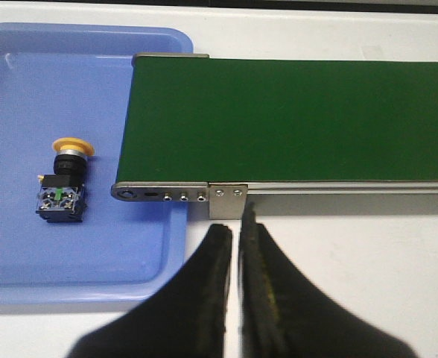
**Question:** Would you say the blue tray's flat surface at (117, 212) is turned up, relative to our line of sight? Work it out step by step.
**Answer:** Normal (right, down, forward): [0.00, -0.49, -0.87]
Result: Yes.

